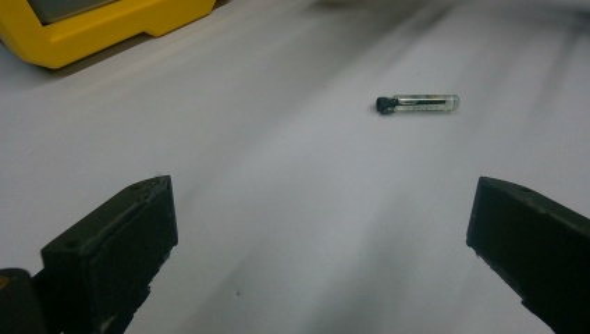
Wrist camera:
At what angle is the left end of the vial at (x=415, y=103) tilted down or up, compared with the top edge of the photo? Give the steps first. Ends: left (x=376, y=104); right (x=458, y=102)
Result: Down by 2°.
